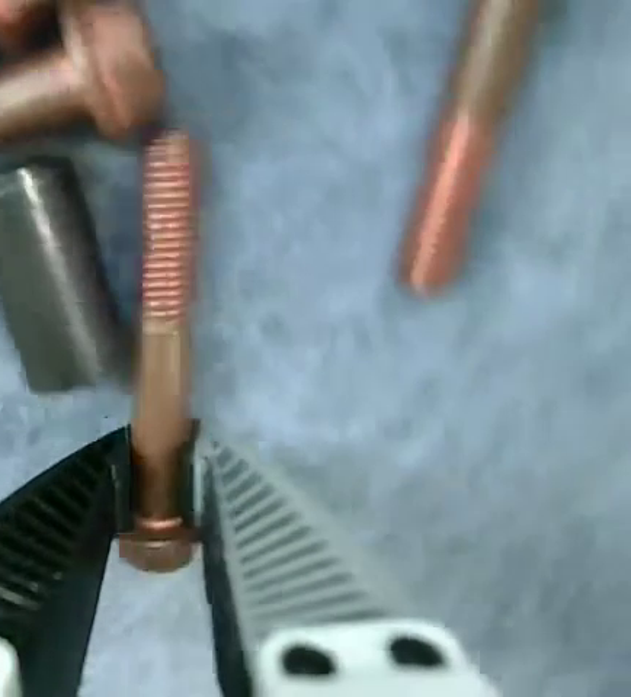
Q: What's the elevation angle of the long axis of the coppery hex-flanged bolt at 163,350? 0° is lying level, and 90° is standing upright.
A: 2°.
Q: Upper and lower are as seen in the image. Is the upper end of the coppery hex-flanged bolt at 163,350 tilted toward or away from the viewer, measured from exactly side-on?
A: Toward the viewer.
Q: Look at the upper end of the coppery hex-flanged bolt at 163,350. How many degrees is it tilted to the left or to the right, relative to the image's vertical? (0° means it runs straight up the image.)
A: 2° to the right.
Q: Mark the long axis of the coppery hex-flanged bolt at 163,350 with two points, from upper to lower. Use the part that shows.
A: 170,131 and 157,571
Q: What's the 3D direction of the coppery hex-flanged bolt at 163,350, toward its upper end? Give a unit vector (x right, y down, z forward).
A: x=0.12, y=-0.90, z=-0.42
